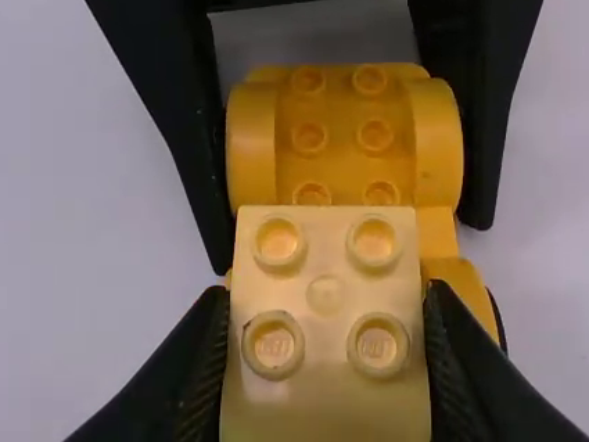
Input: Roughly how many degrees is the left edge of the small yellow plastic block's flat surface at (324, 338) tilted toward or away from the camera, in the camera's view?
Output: 1° away
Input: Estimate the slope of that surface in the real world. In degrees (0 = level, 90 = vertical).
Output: 2°
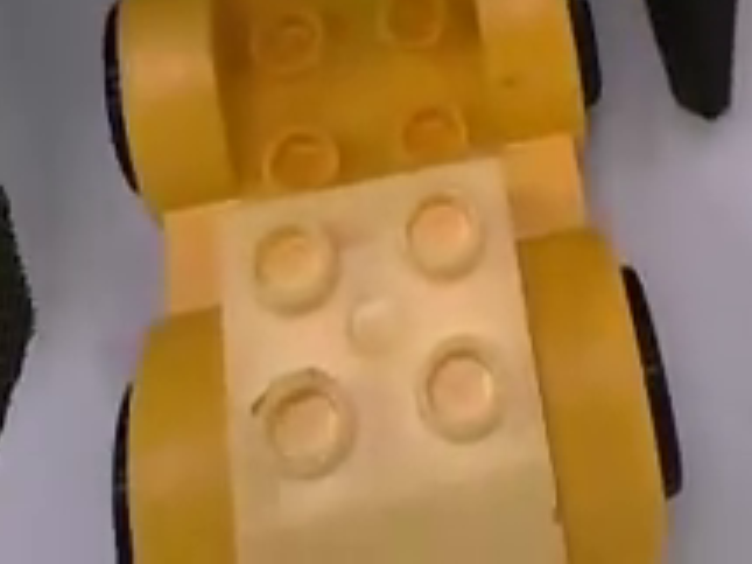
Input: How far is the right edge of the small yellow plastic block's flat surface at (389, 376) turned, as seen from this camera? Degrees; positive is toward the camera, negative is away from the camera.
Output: 4
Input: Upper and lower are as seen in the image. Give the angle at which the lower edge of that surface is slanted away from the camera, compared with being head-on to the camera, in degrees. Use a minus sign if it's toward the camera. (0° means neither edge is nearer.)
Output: -7
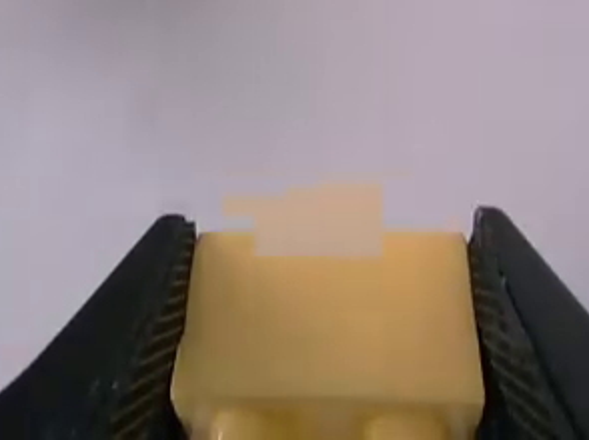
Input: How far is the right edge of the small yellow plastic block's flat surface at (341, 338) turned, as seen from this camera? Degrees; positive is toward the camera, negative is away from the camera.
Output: 5
